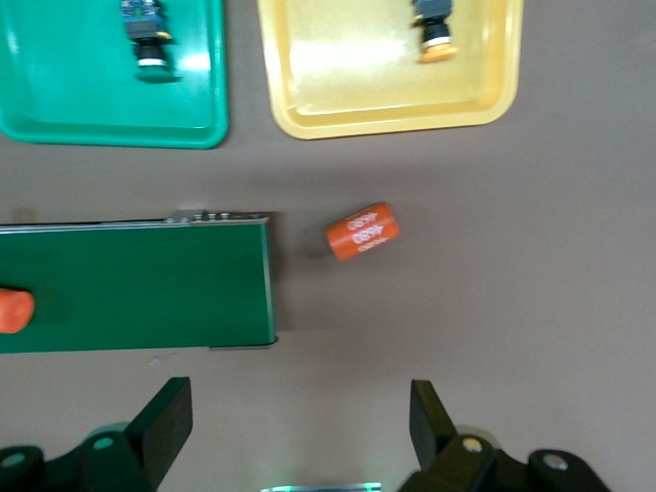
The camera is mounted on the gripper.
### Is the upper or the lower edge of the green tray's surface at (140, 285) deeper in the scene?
the lower edge

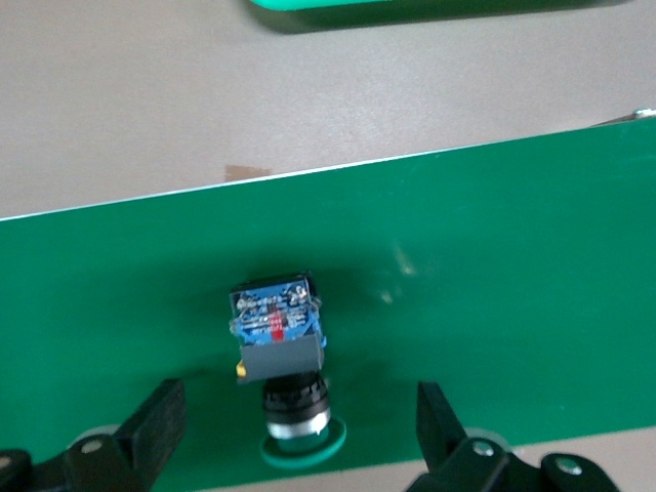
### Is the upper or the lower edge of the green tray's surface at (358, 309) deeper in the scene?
the lower edge

